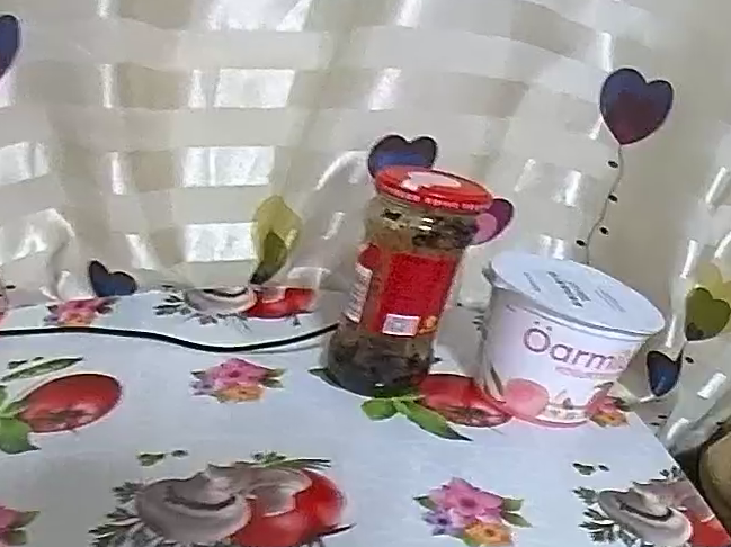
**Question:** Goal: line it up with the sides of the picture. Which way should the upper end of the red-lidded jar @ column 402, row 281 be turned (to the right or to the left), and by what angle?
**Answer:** turn it 17° to the left

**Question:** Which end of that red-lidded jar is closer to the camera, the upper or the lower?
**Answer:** the upper end

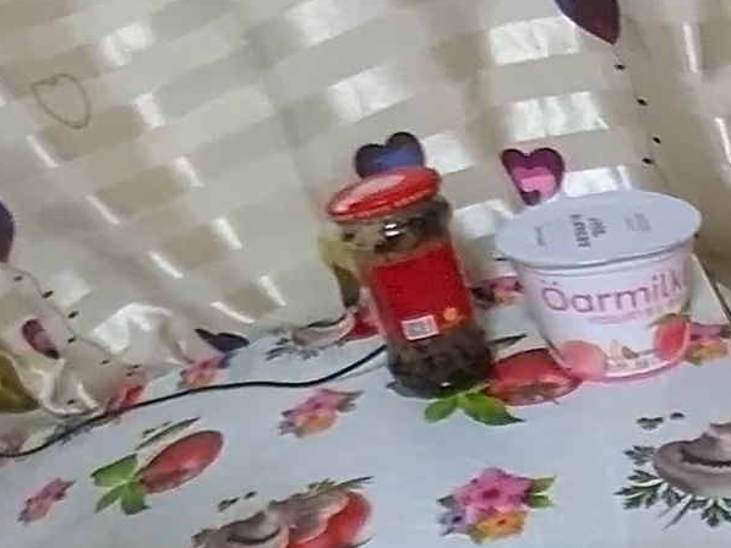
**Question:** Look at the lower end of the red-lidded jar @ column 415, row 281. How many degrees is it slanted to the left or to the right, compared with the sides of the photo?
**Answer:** 19° to the right

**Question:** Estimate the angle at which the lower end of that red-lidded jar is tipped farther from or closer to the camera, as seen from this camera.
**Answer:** 22° farther from the camera

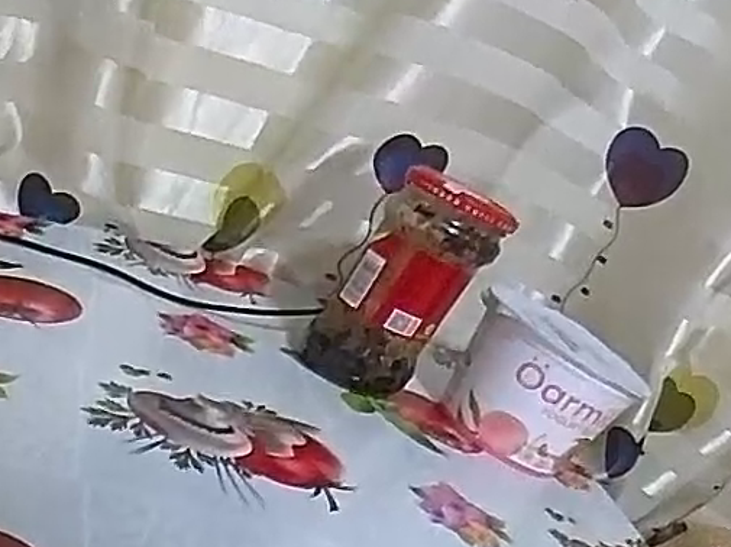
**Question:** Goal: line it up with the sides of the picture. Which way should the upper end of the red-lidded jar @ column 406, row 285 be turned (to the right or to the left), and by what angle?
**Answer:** turn it 35° to the left

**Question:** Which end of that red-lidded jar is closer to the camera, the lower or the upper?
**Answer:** the upper end

